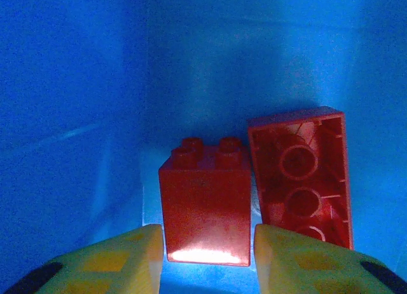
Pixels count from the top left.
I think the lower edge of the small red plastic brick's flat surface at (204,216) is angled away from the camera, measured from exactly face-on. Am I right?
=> yes
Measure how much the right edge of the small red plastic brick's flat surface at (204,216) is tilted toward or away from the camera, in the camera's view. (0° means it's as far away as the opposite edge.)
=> toward by 7°
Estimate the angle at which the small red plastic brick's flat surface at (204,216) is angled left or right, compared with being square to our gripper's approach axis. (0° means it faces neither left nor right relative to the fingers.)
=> left by 6°
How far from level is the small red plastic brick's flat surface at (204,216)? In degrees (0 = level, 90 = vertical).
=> 3°
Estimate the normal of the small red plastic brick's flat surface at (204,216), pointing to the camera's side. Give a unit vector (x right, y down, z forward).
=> x=-0.11, y=0.25, z=-0.96
